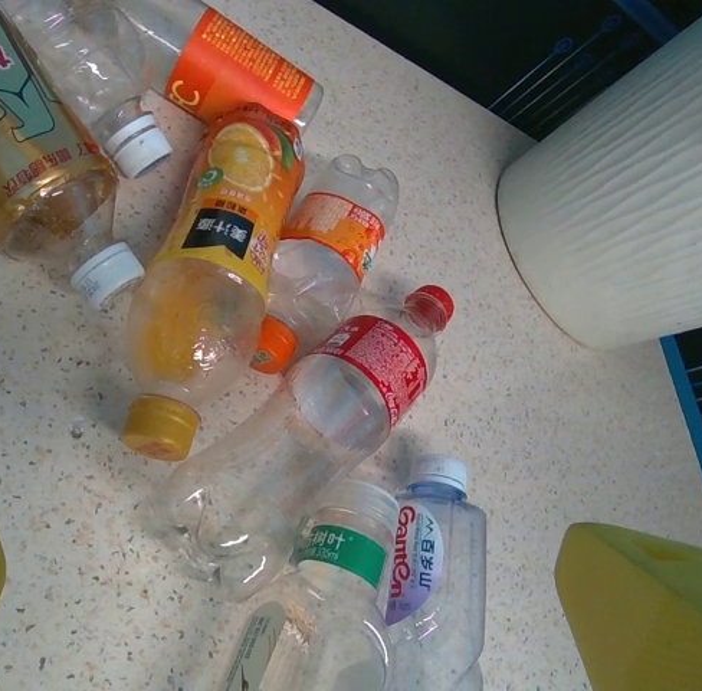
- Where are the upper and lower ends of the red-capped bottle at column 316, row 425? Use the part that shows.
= column 444, row 290 and column 185, row 563
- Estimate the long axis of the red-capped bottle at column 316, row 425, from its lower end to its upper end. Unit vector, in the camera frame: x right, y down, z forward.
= [0.53, -0.51, 0.67]
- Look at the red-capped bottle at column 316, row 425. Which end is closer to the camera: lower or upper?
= lower
